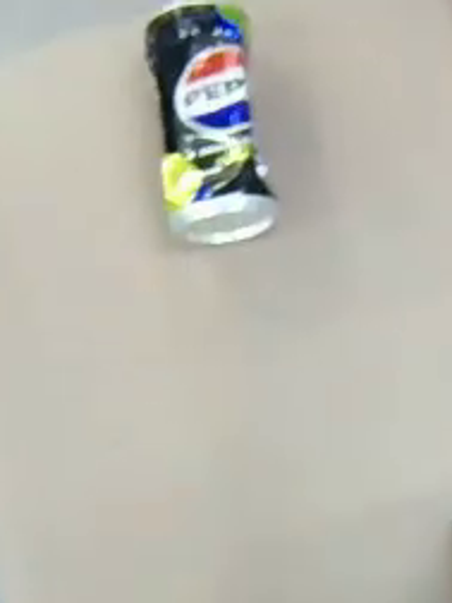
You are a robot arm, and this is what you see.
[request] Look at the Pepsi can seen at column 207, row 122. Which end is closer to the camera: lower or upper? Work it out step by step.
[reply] Ends: upper column 185, row 3; lower column 227, row 242
Axis, lower to upper (right, down, forward): [-0.15, -0.96, 0.25]
Result: The lower end
